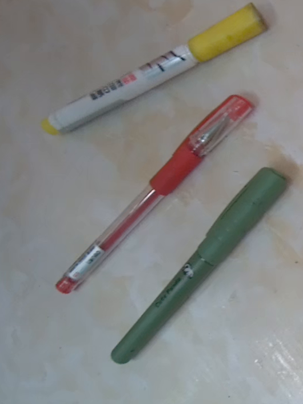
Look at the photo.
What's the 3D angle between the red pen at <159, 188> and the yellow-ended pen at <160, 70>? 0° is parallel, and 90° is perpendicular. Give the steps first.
Ends: upper <245, 96>; lower <60, 292>
Axis, lower to upper (right, down, forward): (0.59, -0.67, -0.45)
Other ends: right <261, 16>; left <45, 130>
Other axis, left to right: (0.70, -0.38, -0.60)
Result: 20°.
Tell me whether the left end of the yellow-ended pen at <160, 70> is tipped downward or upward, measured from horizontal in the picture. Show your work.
Ends: left <45, 130>; right <261, 16>
Result: Down.
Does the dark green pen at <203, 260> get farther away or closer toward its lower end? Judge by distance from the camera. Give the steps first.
Ends: lower <116, 362>; upper <278, 171>
Axis, upper to lower (right, down, forward): (-0.54, 0.73, 0.42)
Result: Farther away.
